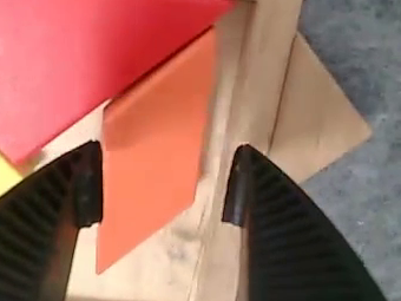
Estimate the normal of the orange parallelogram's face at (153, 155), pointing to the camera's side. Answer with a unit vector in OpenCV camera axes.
(0.10, 0.52, -0.85)
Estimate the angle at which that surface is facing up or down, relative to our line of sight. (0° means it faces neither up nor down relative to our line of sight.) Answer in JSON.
{"direction": "down", "degrees": 32}
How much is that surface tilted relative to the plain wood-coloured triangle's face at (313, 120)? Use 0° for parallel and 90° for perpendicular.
5°
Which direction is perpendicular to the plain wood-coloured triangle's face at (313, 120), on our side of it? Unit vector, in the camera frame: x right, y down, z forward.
(0.01, 0.50, -0.87)
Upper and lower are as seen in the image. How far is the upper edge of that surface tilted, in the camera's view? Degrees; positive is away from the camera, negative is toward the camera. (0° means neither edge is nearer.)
-27
